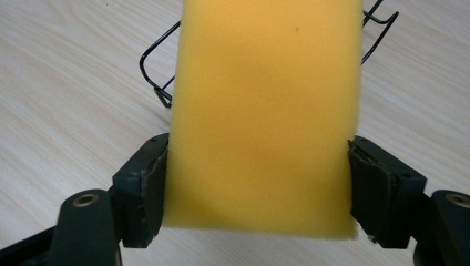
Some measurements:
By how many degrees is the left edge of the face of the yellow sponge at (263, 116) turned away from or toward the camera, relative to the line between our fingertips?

0°

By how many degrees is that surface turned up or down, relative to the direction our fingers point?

up by 21°

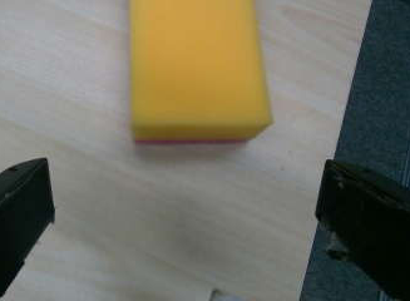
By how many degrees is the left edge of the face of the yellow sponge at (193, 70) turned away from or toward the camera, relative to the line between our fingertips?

toward the camera by 3°

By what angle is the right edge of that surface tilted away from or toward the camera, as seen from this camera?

away from the camera by 11°

